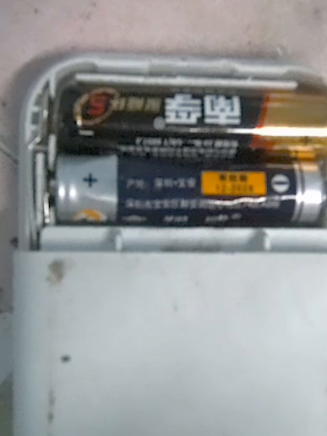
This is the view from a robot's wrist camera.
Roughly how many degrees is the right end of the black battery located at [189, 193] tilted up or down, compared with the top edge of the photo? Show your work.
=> Ends: right [325, 198]; left [54, 190]
Result: down by 2°
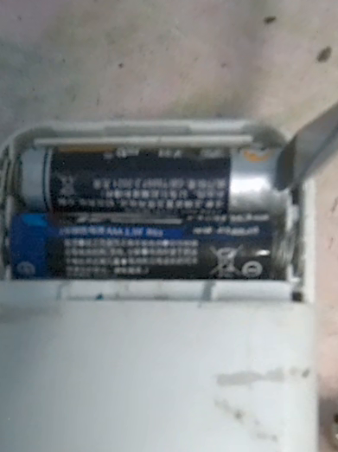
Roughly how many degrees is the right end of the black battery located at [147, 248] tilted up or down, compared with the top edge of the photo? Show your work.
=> Ends: right [287, 252]; left [8, 245]
Result: down by 1°
